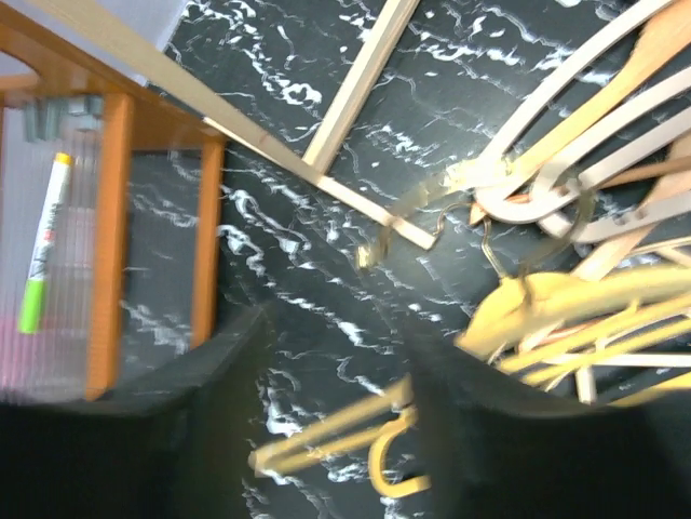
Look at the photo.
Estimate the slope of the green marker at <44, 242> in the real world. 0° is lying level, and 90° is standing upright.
0°

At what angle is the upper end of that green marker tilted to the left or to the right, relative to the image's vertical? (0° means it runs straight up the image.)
to the right by 12°

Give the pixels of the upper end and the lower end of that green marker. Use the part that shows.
<63, 153> and <25, 333>

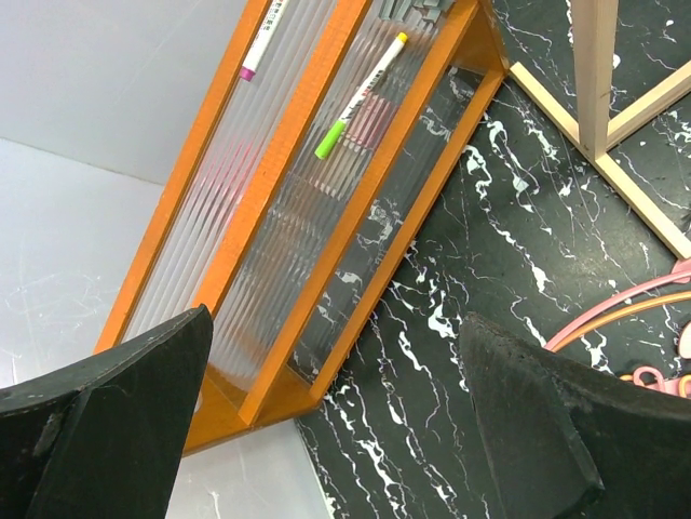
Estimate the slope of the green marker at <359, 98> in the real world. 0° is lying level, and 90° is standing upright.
0°

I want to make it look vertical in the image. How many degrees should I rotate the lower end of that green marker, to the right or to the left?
turn it to the right by 35°

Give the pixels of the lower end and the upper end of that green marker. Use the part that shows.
<317, 157> and <405, 34>

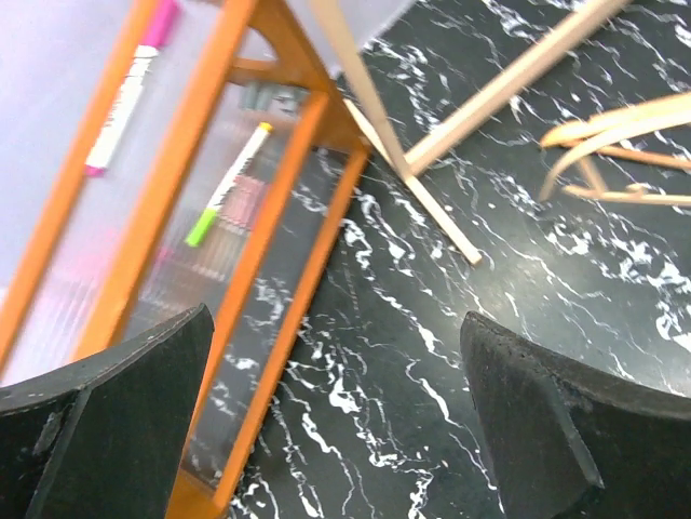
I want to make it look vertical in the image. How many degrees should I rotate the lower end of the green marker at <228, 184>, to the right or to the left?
turn it to the right by 32°

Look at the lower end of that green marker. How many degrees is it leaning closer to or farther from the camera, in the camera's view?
closer to the camera by 1°

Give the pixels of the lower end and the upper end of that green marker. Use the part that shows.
<189, 245> and <267, 122>

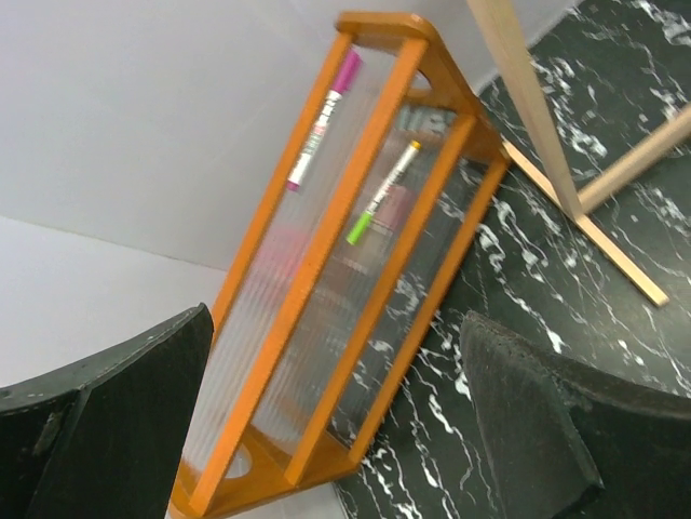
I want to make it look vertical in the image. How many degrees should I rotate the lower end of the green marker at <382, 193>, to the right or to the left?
turn it to the right by 34°

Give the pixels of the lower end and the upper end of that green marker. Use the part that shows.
<348, 243> and <417, 141>

